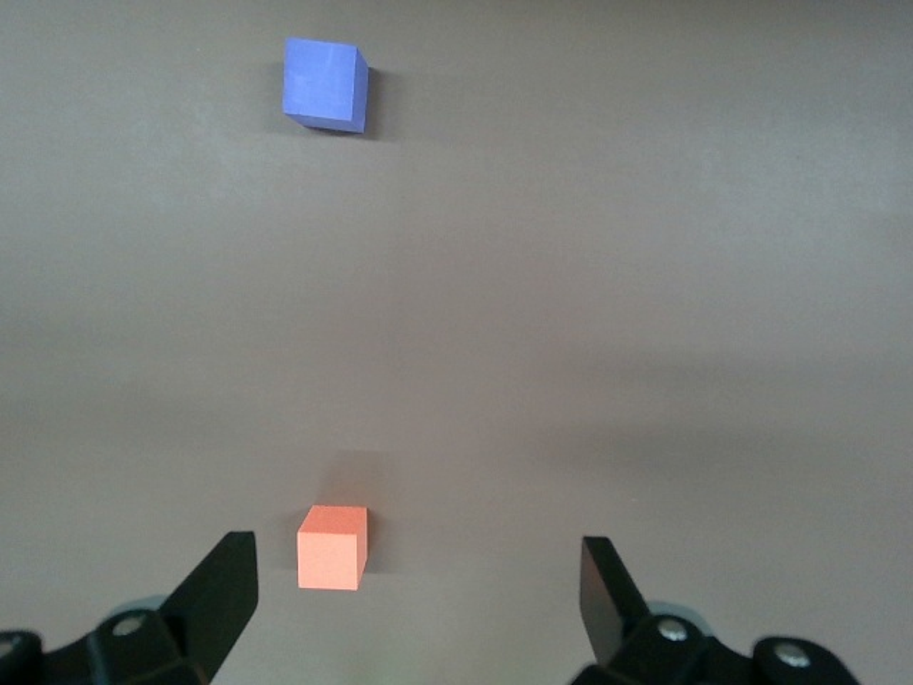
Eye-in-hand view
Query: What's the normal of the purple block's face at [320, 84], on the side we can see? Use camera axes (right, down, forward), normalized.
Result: x=0.03, y=0.22, z=-0.97
